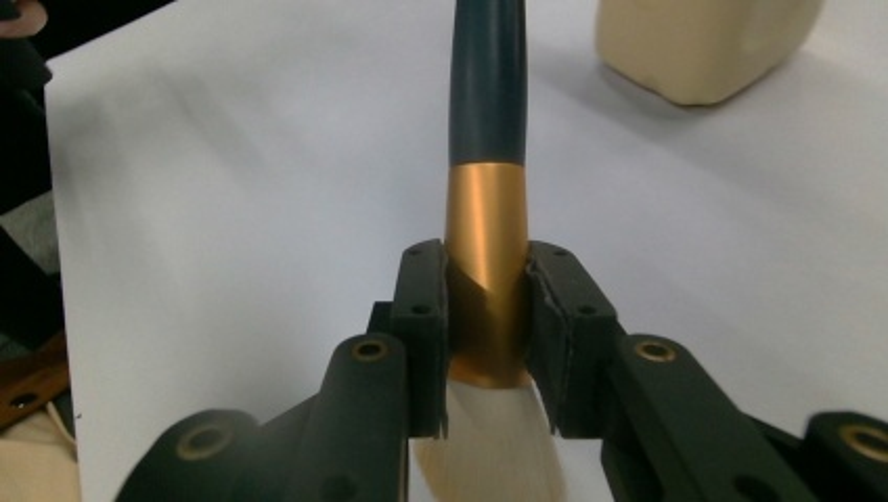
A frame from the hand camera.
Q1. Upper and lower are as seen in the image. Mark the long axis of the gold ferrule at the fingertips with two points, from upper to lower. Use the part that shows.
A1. (483, 163) and (492, 387)

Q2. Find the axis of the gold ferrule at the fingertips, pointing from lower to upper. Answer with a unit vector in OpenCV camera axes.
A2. x=-0.04, y=-1.00, z=-0.02

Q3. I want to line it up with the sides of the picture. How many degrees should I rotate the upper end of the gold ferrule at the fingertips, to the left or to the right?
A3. turn it 2° right

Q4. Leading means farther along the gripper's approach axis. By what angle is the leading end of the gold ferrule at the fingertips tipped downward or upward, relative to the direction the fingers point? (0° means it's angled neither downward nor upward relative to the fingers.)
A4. 73° up

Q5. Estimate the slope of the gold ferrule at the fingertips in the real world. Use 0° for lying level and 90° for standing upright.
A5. 35°

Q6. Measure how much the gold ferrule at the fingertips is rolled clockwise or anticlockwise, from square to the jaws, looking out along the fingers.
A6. 3° anticlockwise

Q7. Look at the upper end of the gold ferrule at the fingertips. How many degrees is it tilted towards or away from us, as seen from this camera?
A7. 5° towards

